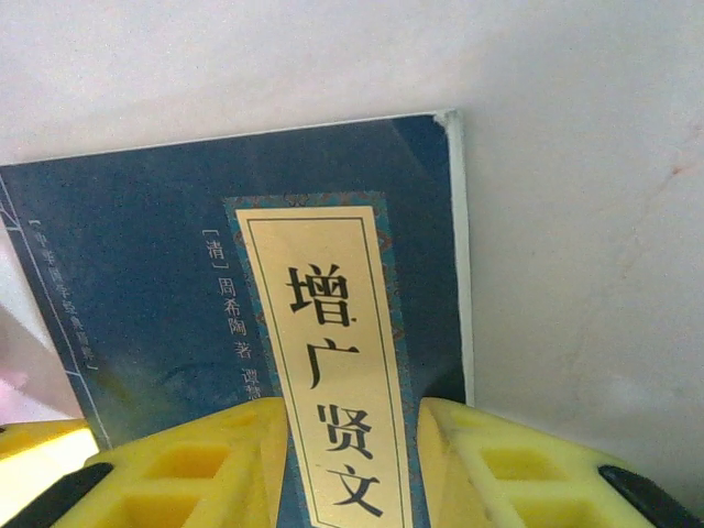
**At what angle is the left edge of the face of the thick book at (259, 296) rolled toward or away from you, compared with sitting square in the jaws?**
22 degrees away

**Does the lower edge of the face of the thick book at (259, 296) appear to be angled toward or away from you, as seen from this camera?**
away

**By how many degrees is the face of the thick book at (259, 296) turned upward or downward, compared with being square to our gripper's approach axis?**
2 degrees up

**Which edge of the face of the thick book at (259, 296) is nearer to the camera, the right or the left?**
right

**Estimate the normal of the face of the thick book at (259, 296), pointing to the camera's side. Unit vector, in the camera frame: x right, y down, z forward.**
(-0.38, 0.39, -0.84)

